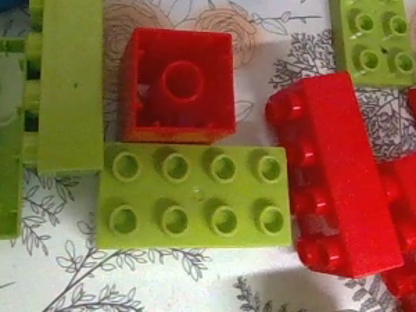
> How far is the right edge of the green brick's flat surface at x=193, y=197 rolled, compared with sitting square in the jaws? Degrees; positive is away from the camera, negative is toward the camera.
15
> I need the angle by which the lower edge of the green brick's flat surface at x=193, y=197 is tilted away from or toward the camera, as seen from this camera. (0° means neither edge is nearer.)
2 deg toward.
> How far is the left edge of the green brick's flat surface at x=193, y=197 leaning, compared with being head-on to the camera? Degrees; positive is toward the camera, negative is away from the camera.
14
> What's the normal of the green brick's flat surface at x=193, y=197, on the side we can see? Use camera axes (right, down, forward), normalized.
(0.26, -0.10, -0.96)
